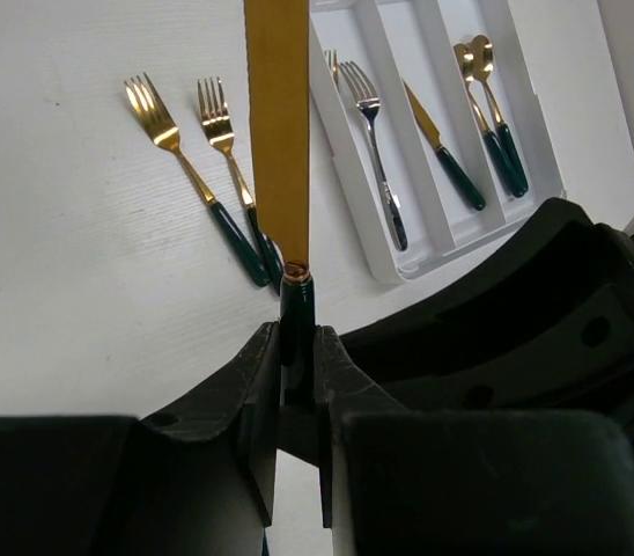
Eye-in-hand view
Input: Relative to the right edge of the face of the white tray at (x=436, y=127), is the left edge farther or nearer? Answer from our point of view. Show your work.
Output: Normal (right, down, forward): x=0.45, y=-0.05, z=-0.89
Result: nearer
